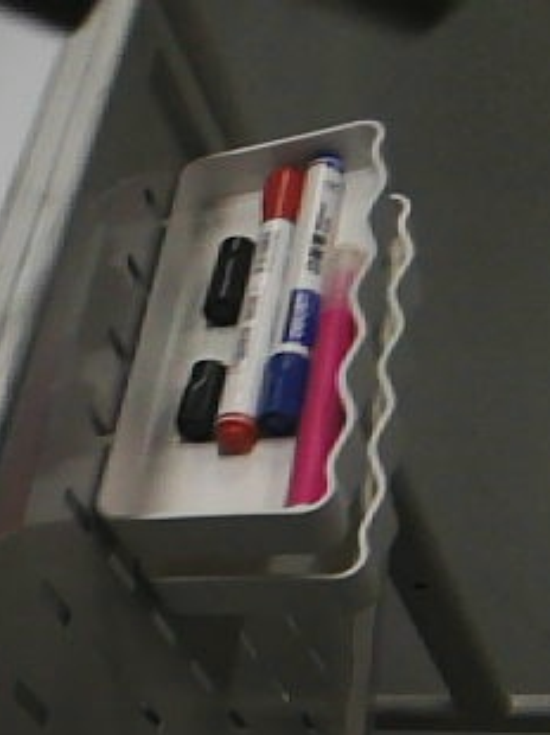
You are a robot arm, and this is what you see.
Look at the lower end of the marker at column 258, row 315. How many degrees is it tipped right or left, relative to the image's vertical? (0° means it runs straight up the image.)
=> left by 12°
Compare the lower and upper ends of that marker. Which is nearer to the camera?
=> the lower end
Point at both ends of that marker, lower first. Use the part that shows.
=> column 228, row 455 and column 290, row 166
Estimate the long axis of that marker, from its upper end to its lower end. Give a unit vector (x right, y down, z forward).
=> (-0.12, 0.77, -0.63)
